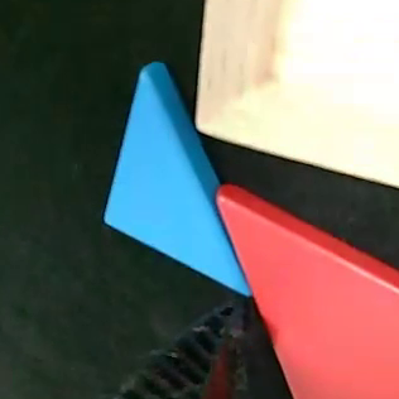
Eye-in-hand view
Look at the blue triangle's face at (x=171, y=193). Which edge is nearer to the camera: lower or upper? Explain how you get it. Normal (right, down, forward): [-0.45, 0.45, -0.77]
Result: upper
